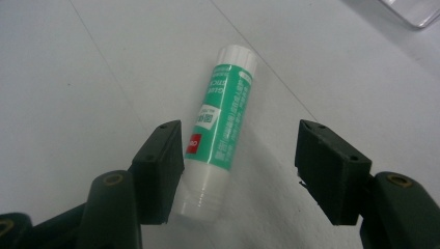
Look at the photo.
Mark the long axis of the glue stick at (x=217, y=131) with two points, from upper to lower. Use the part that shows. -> (x=239, y=46) and (x=195, y=218)
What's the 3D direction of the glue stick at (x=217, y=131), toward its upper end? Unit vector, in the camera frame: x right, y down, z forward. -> x=0.23, y=-0.92, z=0.30
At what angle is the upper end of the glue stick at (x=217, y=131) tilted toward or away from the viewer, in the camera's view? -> 18° away from the viewer.
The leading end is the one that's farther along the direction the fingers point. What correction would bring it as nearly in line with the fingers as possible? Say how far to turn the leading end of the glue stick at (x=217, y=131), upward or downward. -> Turn it 54° downward.
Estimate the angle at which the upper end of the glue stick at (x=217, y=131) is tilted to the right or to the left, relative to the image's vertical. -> 14° to the right.
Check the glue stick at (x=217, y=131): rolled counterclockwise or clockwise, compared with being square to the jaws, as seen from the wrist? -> Clockwise.
